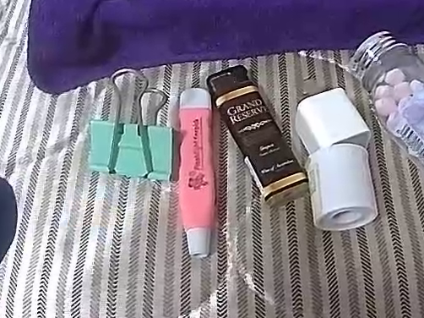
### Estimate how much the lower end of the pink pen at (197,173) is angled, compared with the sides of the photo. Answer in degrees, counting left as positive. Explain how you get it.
Ends: lower (202,258); upper (193,87)
Result: -3

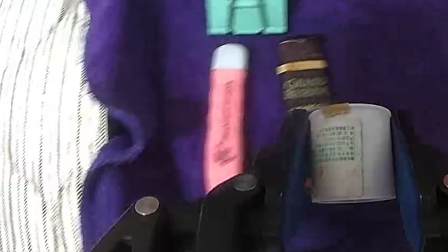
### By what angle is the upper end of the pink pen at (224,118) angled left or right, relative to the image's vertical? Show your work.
Ends: upper (231,43); lower (222,192)
Result: right by 3 degrees

